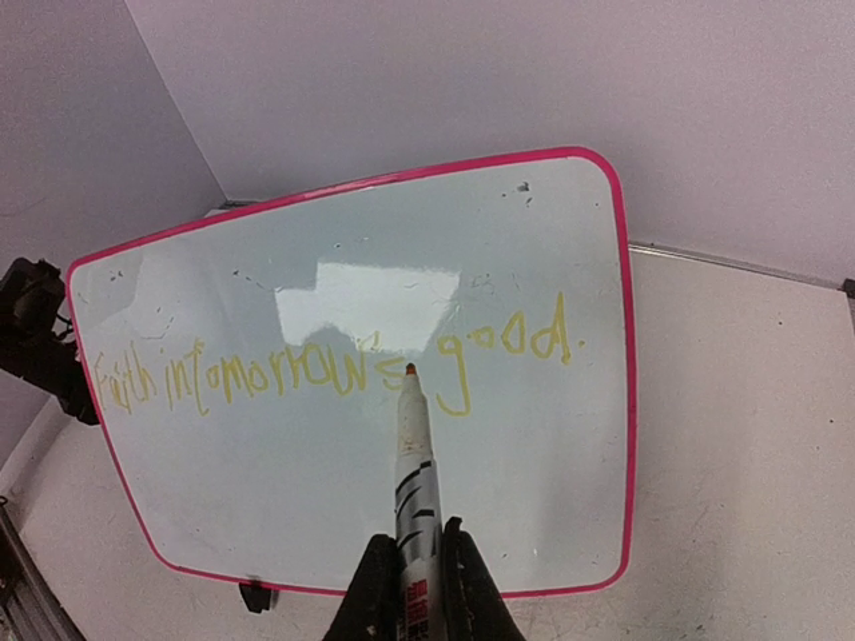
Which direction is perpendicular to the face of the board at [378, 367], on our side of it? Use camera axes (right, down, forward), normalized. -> [-0.13, 0.28, -0.95]
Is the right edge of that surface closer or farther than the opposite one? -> closer
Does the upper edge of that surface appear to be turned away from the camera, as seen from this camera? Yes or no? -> no
